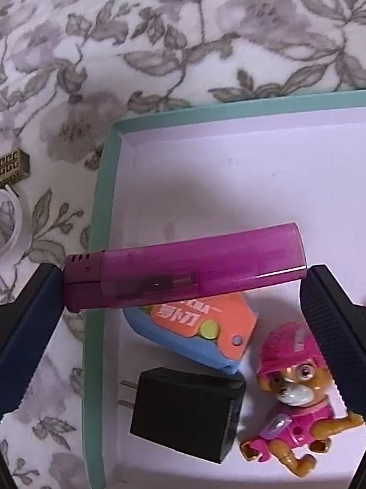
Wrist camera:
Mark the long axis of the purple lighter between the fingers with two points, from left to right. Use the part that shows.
<62, 286> and <303, 249>
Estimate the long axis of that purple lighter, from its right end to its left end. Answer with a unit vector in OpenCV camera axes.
(-0.98, 0.16, 0.12)
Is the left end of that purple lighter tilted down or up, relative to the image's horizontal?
down
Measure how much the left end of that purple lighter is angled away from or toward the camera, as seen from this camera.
8 deg away
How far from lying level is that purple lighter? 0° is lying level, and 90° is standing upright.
8 deg
